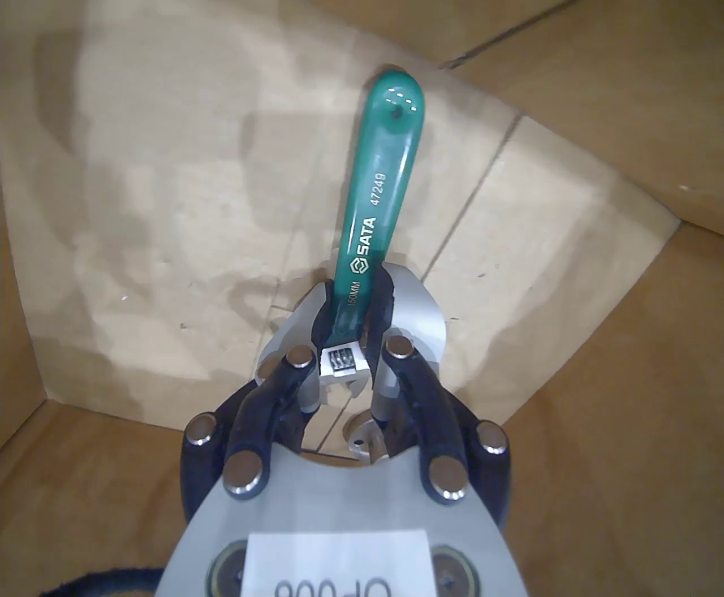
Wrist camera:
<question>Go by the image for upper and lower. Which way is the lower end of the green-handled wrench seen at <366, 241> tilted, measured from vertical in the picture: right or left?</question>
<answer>left</answer>
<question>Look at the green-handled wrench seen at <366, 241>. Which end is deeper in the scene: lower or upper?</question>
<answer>lower</answer>
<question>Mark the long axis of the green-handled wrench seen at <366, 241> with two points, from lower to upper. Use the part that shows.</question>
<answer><334, 385> and <403, 71></answer>
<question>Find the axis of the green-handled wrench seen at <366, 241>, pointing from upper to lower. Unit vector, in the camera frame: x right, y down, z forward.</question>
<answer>[-0.20, 0.86, 0.47]</answer>
